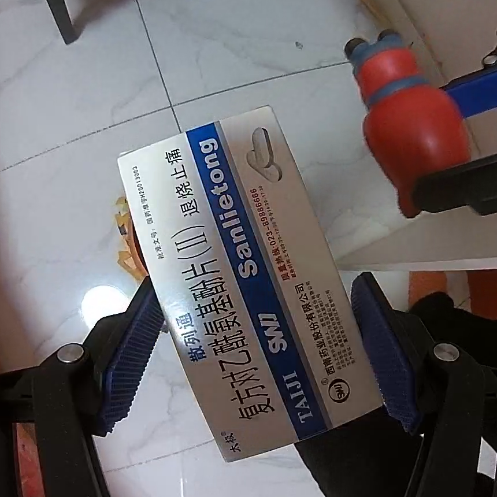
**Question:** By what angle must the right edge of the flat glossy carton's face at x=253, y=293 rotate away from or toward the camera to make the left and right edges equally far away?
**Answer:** Turn it 3 degrees toward the camera.

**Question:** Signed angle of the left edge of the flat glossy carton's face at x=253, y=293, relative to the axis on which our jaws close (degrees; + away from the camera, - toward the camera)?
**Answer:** -2

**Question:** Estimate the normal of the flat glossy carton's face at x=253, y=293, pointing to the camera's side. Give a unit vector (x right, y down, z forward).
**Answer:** (0.03, -0.10, -0.99)

